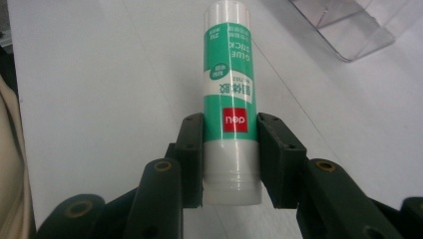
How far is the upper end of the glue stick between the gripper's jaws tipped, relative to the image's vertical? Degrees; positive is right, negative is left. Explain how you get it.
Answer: Ends: upper (227, 0); lower (231, 204)
Result: -1
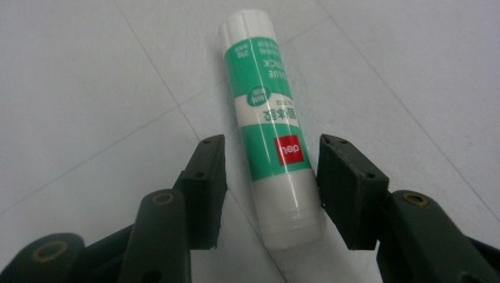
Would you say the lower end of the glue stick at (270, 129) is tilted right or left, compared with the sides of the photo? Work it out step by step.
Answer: Ends: lower (298, 245); upper (242, 10)
Result: Right
